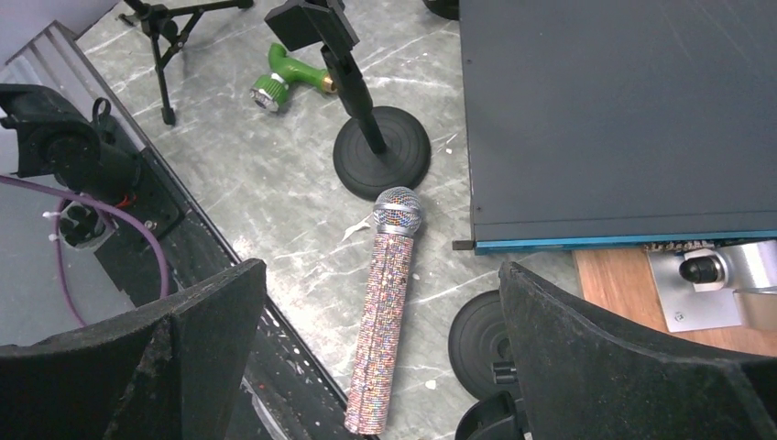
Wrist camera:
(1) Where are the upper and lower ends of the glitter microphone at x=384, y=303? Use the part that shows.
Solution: x=402, y=187 and x=363, y=434
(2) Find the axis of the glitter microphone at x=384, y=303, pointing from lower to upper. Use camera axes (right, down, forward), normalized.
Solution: [0.16, -0.97, 0.17]
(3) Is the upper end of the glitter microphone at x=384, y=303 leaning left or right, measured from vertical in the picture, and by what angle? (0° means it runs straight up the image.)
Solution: 9° right
